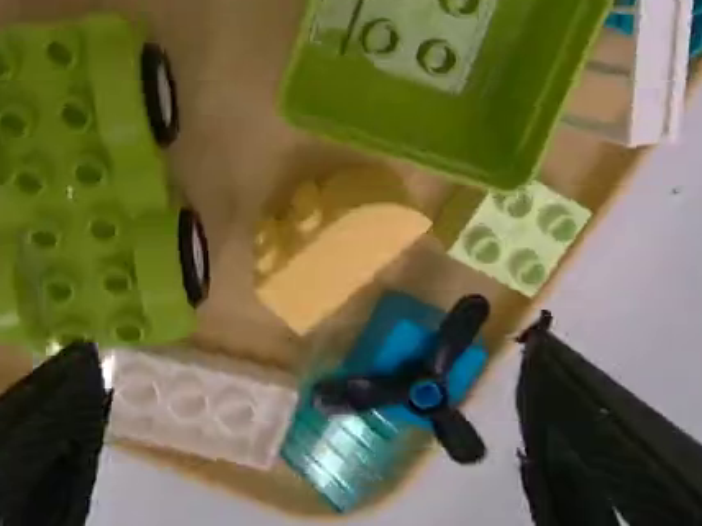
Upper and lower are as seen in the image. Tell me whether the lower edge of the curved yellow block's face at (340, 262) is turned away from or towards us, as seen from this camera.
away
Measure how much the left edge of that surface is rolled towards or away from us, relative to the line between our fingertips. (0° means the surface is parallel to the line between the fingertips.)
5 degrees towards
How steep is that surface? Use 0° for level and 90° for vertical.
1 degree
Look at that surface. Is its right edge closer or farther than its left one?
farther
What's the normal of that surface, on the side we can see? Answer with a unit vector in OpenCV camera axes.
x=0.14, y=0.45, z=-0.88
